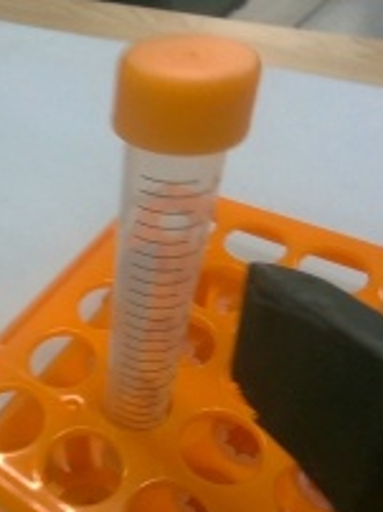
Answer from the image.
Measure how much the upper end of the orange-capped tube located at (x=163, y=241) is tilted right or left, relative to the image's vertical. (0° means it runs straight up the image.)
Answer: right by 10 deg
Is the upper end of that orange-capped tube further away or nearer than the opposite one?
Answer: nearer
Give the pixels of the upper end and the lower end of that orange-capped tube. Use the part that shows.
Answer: (x=198, y=36) and (x=130, y=428)
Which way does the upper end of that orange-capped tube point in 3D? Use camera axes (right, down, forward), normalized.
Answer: x=0.15, y=-0.76, z=-0.63
